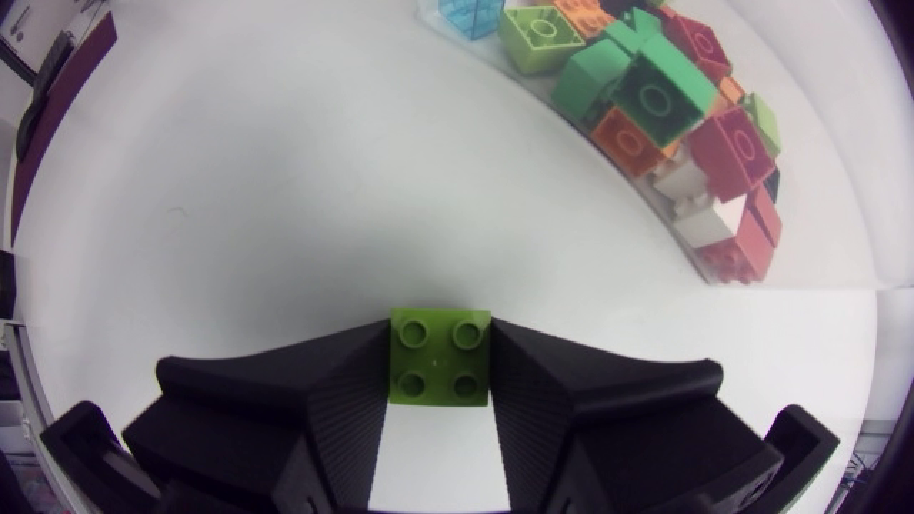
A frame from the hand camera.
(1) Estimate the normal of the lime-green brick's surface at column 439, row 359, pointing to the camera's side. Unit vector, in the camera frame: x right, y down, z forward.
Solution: x=0.02, y=-0.11, z=-0.99
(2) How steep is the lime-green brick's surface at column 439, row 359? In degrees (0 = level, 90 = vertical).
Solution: 4 degrees
